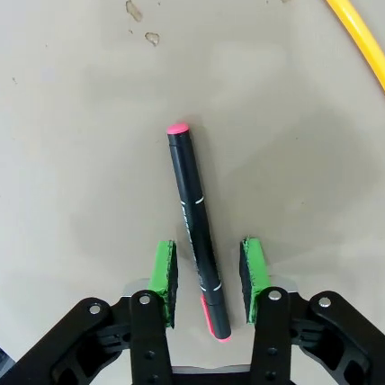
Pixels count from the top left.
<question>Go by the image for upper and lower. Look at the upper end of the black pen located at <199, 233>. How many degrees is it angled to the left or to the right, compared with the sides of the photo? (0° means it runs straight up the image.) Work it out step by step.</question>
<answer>Ends: upper <176, 124>; lower <222, 341>
Result: Left by 12 deg.</answer>
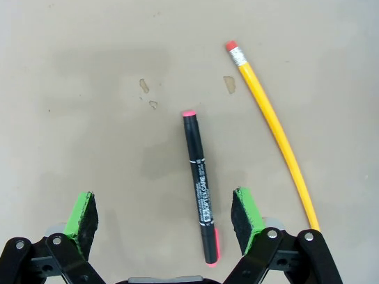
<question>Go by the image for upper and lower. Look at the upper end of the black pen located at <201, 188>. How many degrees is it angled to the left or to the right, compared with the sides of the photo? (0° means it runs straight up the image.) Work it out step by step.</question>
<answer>Ends: upper <188, 110>; lower <213, 266>
Result: Left by 9 deg.</answer>
